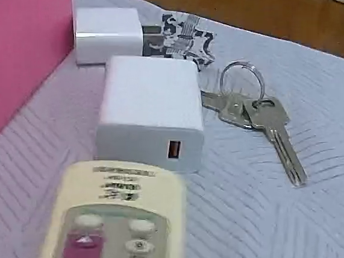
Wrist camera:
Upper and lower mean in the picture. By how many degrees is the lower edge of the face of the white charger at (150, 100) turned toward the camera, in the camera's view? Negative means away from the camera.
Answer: 52
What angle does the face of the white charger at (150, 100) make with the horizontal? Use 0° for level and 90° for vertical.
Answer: 1°
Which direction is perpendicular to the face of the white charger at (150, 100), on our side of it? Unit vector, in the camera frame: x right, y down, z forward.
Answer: x=0.12, y=-0.75, z=-0.65
